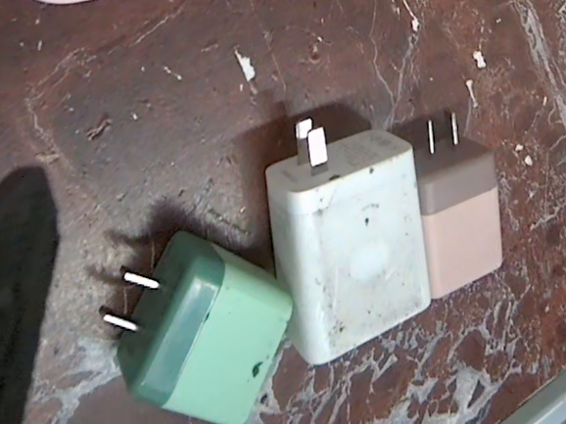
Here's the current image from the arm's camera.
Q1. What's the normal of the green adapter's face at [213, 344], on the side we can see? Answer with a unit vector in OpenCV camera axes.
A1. [0.43, 0.33, -0.84]

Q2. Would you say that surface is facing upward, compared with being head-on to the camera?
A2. No.

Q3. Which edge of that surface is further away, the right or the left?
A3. The right edge.

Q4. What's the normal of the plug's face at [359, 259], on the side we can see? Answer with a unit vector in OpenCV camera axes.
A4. [0.41, 0.31, -0.86]

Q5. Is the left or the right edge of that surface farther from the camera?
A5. The right edge.

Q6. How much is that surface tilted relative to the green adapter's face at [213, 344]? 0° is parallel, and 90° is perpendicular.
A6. 2°.

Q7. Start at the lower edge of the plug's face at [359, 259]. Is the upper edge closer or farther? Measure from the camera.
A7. Closer.

